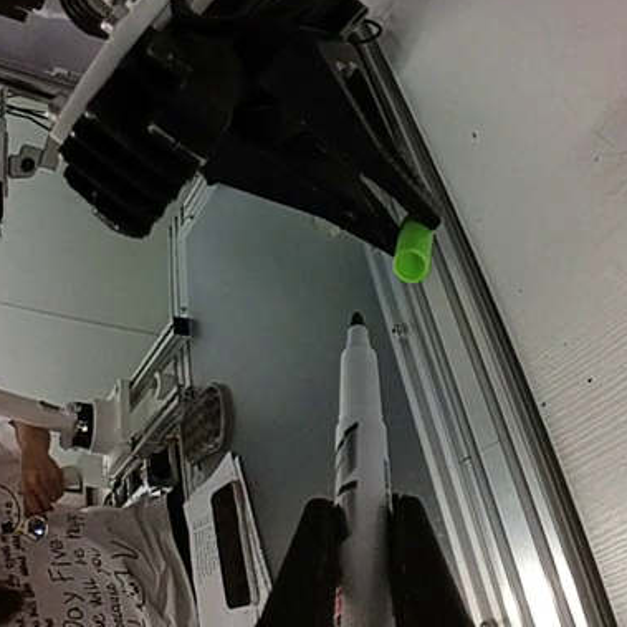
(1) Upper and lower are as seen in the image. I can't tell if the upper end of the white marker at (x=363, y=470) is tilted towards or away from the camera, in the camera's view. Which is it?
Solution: away
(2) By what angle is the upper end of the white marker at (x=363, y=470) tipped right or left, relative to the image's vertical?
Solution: 1 deg left
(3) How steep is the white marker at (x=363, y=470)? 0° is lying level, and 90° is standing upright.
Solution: 22 deg
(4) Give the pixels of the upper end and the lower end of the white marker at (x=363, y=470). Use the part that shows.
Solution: (x=359, y=313) and (x=366, y=626)
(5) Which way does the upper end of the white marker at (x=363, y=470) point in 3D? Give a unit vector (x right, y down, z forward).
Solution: (0.06, -0.60, 0.80)
